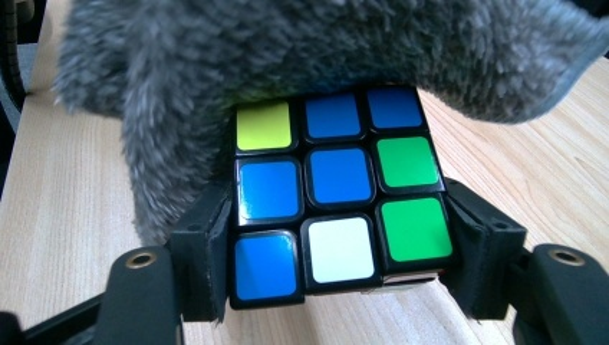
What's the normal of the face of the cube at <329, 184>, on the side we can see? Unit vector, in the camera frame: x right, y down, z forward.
x=-0.01, y=-0.32, z=-0.95

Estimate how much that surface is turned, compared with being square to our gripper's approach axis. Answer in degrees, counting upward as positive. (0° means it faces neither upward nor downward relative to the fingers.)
37

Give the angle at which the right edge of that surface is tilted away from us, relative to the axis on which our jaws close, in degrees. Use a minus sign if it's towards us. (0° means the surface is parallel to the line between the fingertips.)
-1

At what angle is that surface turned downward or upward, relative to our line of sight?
16° up

